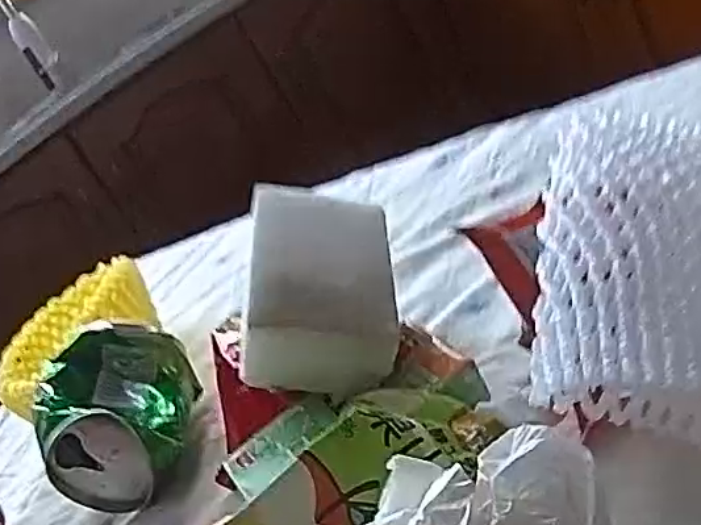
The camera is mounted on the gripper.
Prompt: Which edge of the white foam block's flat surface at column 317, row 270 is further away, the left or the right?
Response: the right edge

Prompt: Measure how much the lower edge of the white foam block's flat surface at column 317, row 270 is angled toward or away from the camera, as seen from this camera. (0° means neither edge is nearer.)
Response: toward the camera by 52°

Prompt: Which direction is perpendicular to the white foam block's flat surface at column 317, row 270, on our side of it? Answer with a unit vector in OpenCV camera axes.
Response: [0.21, -0.78, -0.59]

